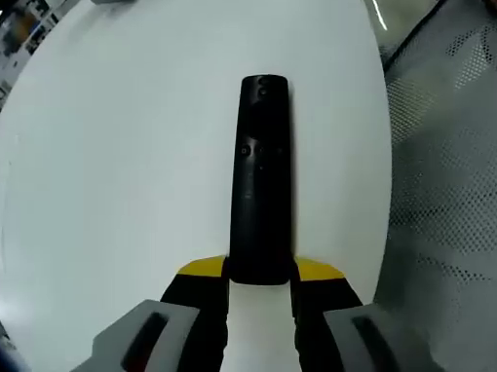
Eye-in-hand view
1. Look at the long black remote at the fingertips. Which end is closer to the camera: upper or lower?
Lower.
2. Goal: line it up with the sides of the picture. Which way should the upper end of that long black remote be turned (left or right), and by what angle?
Turn it left by 3°.
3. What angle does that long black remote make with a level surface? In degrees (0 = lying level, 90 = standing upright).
6°.
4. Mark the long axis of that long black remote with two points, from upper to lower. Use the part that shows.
267,75 and 256,284
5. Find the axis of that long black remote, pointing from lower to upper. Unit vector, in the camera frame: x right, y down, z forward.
(0.06, -0.99, 0.10)
